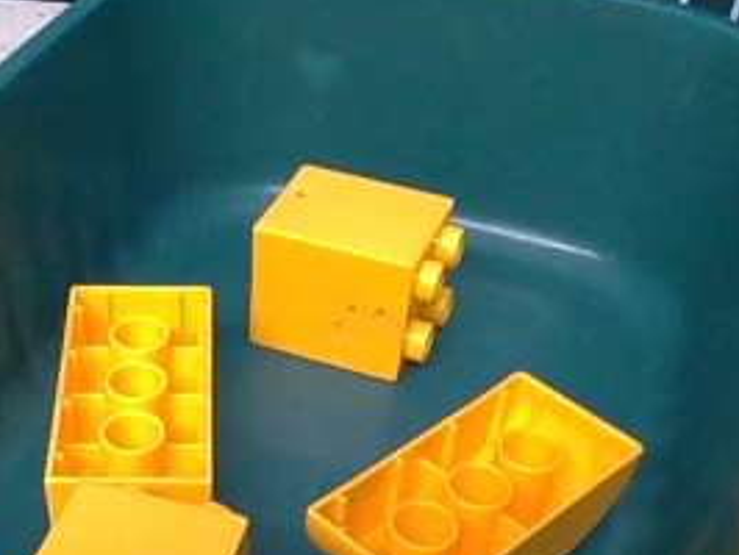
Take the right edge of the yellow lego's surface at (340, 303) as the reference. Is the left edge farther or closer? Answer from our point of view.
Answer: Farther.
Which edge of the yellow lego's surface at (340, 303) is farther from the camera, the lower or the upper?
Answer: Lower.
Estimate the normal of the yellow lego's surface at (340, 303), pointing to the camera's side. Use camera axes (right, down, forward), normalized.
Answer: (-0.28, 0.53, -0.80)
